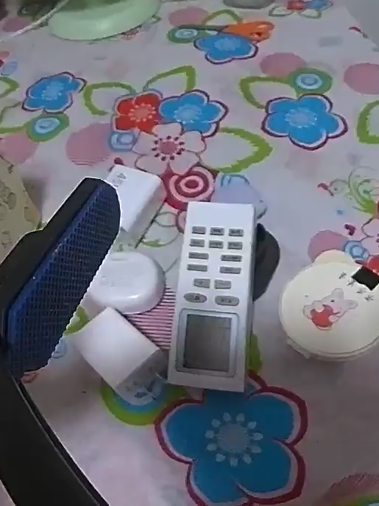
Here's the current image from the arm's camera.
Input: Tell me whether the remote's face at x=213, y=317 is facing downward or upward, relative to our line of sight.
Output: Up.
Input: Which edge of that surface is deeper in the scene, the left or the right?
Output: Left.
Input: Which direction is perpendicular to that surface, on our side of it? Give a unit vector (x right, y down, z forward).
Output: (-0.24, -0.29, -0.93)
